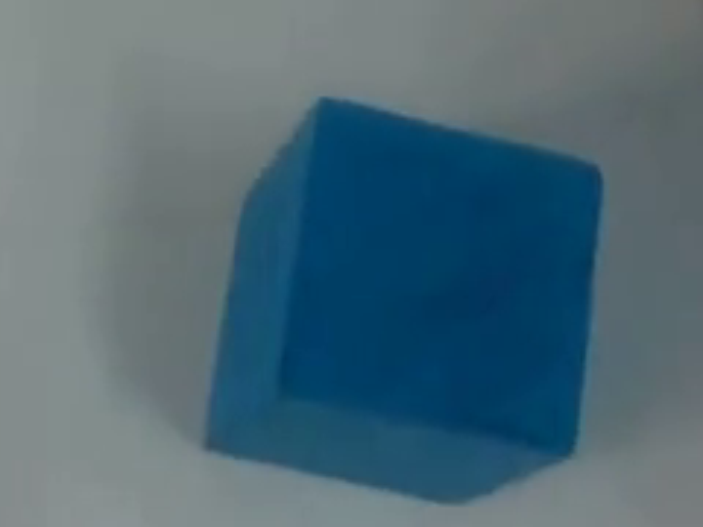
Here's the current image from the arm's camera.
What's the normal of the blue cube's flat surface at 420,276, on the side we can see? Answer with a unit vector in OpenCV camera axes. (0.25, -0.27, -0.93)
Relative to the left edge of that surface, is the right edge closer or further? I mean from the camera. further
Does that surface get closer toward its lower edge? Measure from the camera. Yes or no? yes
